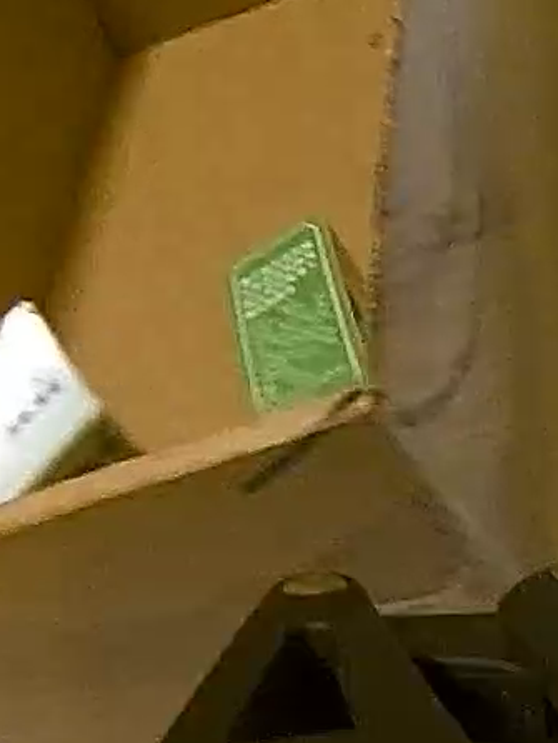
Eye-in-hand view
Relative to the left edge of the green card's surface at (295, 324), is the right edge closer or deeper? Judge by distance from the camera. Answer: Closer.
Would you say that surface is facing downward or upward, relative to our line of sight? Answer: Up.
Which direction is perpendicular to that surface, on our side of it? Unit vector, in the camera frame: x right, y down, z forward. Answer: x=-0.49, y=-0.60, z=-0.64
